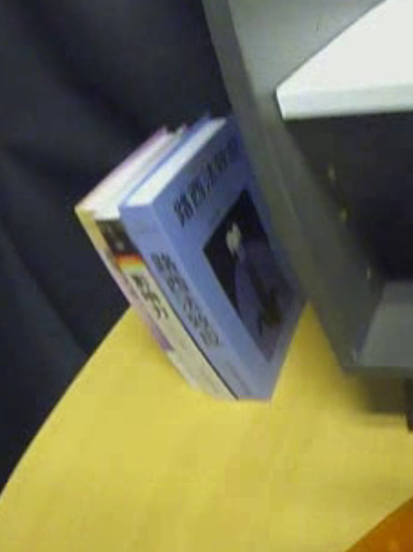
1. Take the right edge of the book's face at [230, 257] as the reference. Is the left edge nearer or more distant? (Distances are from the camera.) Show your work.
Normal (right, down, forward): [0.83, -0.03, -0.56]
Result: Nearer
